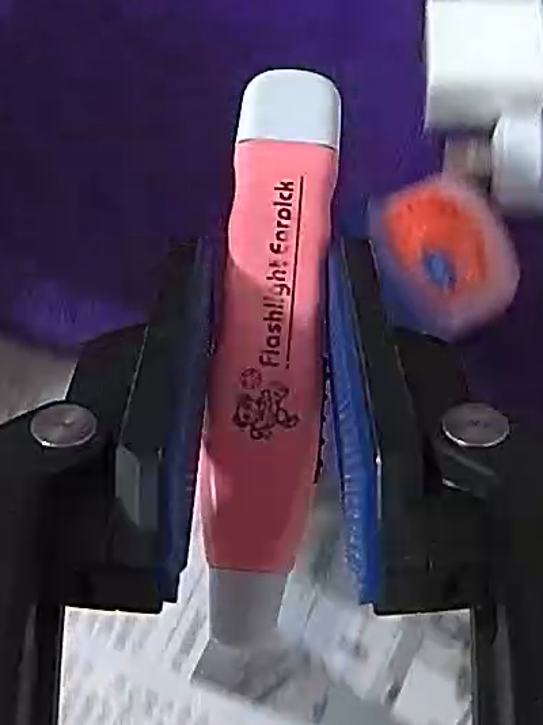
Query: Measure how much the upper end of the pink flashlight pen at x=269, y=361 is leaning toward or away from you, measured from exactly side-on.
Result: away by 7°
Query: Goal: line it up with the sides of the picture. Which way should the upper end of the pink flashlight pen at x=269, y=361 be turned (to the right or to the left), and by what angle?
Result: turn it left by 5°
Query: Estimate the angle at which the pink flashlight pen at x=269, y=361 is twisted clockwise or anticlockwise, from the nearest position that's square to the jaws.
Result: clockwise by 7°
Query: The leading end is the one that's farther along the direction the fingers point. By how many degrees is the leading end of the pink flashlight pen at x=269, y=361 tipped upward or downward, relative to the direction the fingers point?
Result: up by 47°
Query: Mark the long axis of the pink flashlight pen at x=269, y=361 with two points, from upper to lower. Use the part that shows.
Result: x=295, y=70 and x=240, y=647
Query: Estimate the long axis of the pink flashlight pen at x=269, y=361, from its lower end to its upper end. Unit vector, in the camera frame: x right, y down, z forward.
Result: (0.09, -0.99, 0.11)
